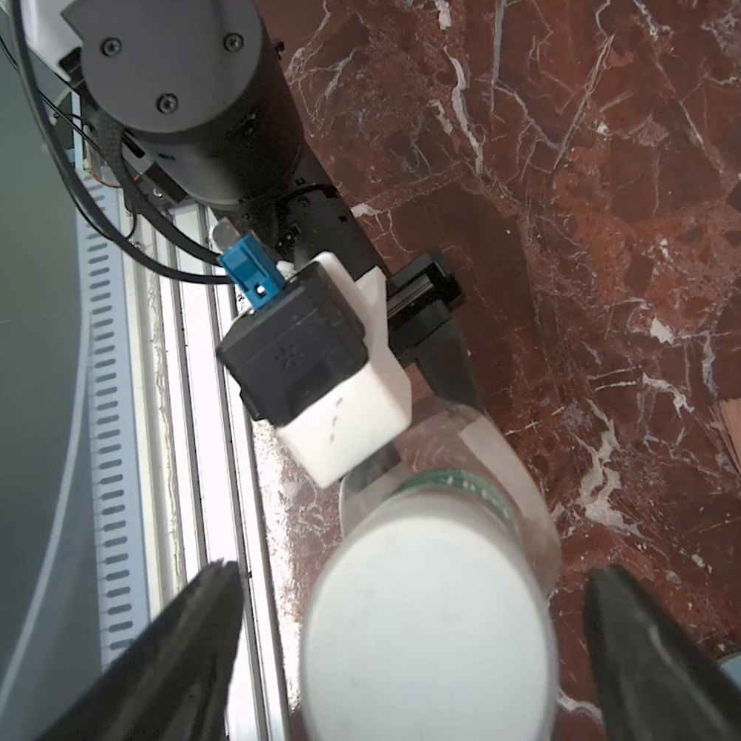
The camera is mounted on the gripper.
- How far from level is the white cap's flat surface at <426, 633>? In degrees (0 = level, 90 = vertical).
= 5°
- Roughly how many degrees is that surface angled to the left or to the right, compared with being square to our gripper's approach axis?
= left by 8°
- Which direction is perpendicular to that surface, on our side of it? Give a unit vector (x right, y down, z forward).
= (-0.19, -0.05, -0.98)
